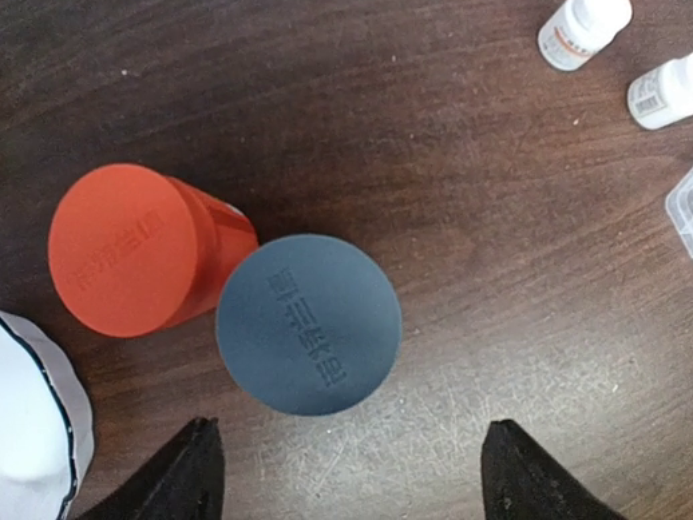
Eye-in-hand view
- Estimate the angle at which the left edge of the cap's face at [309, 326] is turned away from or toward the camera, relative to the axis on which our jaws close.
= Toward by 1°
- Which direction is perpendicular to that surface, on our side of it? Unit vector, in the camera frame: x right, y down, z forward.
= x=0.01, y=0.01, z=-1.00
